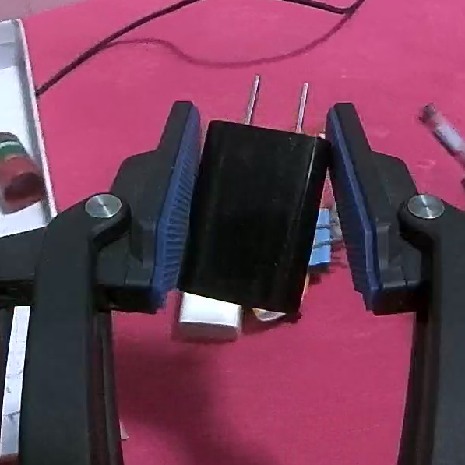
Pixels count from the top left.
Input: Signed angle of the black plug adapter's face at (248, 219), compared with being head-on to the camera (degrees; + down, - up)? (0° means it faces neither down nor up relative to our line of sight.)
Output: -1
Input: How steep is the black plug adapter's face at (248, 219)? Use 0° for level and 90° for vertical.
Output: 30 degrees.
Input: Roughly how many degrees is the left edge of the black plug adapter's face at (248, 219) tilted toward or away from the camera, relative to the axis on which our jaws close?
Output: Away from the camera by 5 degrees.
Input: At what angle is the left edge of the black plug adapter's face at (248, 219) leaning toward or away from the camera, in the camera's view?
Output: Away from the camera by 5 degrees.
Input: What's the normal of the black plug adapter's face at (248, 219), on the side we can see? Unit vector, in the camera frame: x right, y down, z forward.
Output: [-0.13, 0.01, -0.99]
